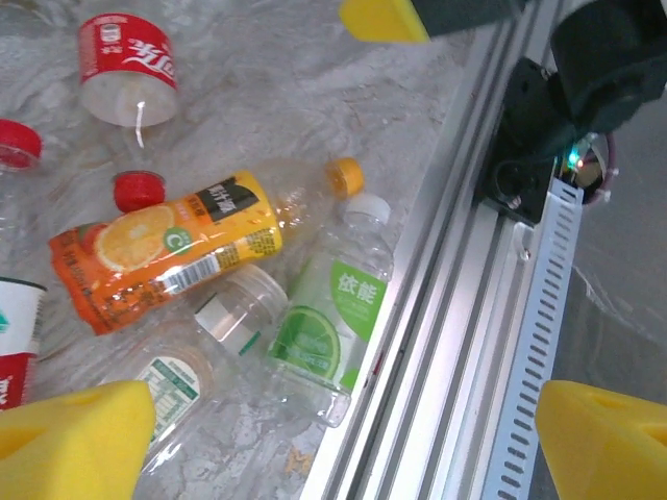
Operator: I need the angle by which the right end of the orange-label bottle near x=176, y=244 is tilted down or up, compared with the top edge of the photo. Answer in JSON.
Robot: {"direction": "up", "degrees": 24}
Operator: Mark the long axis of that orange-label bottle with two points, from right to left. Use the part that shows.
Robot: x=270, y=203 and x=67, y=293
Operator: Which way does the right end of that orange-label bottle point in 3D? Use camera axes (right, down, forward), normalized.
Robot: x=0.81, y=-0.43, z=0.40
